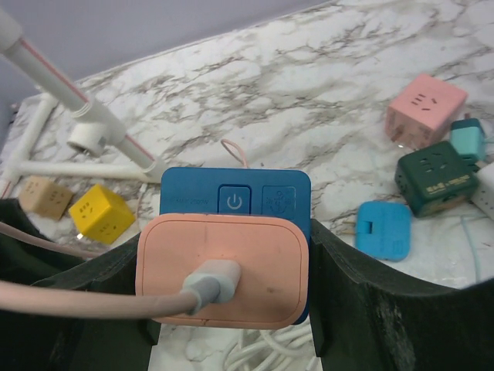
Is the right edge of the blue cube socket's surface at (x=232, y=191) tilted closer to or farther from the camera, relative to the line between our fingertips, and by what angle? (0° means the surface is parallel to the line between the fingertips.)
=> 1 deg closer to the camera
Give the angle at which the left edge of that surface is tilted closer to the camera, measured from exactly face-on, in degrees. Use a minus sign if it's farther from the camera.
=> -4
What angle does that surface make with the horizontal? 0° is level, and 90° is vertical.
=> 25 deg
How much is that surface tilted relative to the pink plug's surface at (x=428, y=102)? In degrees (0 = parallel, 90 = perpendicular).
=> 24 deg
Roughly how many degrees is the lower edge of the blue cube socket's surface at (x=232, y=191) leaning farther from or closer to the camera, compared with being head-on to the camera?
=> 7 deg closer to the camera
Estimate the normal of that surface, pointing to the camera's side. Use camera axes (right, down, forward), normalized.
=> (-0.03, -0.14, -0.99)
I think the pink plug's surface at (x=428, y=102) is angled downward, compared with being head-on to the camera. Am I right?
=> no
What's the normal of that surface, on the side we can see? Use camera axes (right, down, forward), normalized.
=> (-0.32, -0.41, -0.86)
